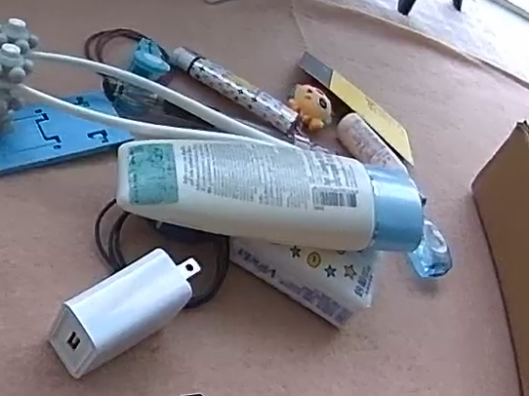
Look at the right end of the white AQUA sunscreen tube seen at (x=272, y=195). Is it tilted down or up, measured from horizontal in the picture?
down
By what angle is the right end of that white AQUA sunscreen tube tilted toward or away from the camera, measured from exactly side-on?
away by 19 degrees
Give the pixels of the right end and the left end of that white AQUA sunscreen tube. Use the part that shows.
(x=424, y=221) and (x=117, y=172)
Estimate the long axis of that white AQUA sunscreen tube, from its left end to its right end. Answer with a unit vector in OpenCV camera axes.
[0.95, 0.14, 0.28]
